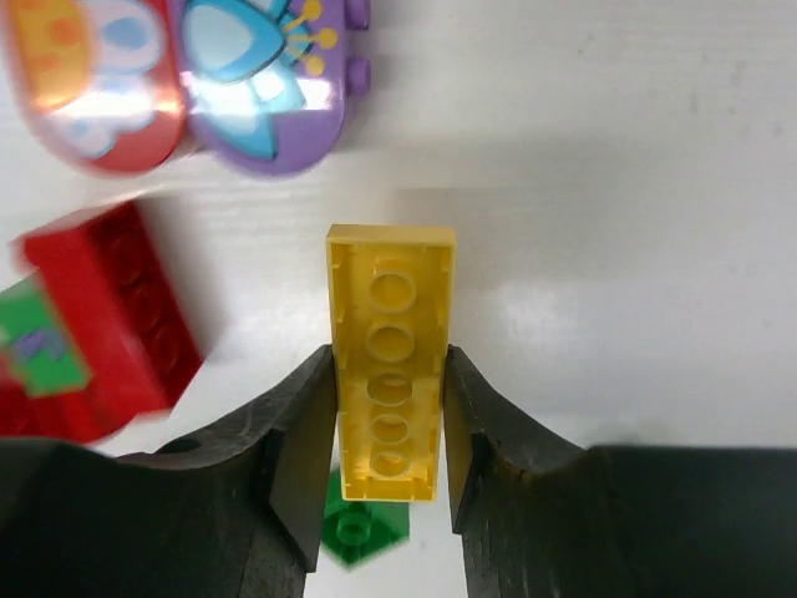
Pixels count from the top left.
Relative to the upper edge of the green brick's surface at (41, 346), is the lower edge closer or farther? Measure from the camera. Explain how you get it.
Normal (right, down, forward): [-0.02, 0.41, -0.91]
Result: Farther.

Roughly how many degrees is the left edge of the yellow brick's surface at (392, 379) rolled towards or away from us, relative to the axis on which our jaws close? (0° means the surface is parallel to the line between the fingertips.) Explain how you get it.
Normal (right, down, forward): [-0.04, 0.49, -0.87]
Line between the fingertips: [1.00, 0.00, -0.03]
Result: 1° away.

